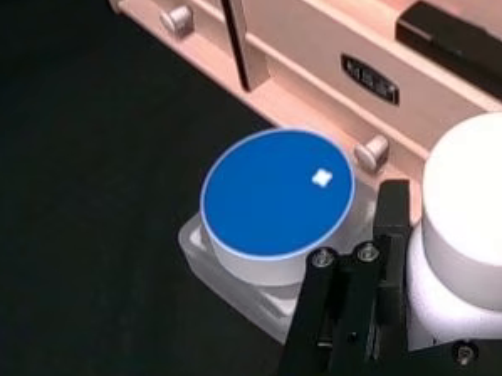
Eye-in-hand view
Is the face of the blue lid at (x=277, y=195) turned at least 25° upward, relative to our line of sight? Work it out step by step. Normal (right, down, forward): x=-0.20, y=-0.57, z=-0.79
Result: Yes
